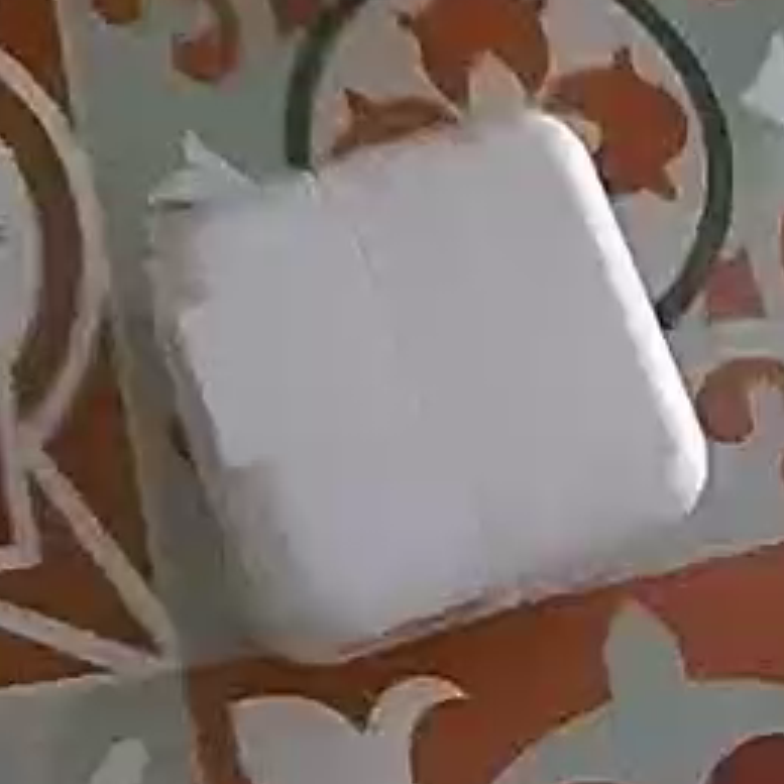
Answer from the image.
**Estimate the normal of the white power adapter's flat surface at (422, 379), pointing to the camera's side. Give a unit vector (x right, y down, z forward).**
(0.11, -0.21, -0.97)

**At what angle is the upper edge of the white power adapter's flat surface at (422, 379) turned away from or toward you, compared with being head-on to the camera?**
Away from me by 12 degrees

